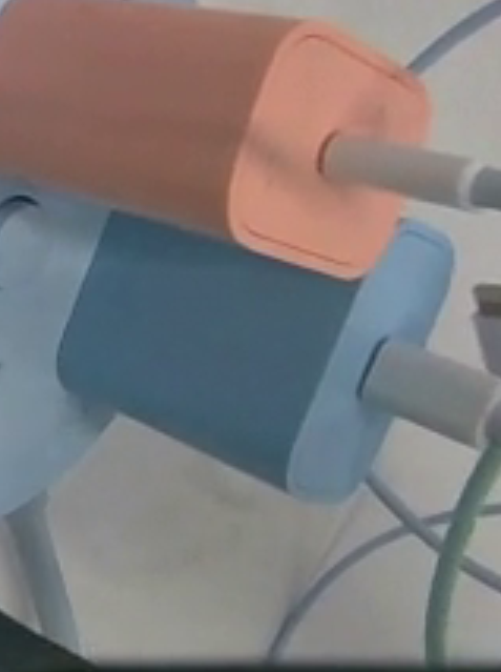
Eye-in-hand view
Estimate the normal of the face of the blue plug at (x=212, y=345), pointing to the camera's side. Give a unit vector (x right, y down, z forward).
(-0.45, -0.04, -0.89)
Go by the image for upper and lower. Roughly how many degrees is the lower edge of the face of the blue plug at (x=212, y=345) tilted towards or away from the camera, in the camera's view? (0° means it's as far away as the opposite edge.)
2 degrees towards.
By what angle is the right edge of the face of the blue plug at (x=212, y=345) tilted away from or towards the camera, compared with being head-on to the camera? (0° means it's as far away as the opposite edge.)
28 degrees towards.
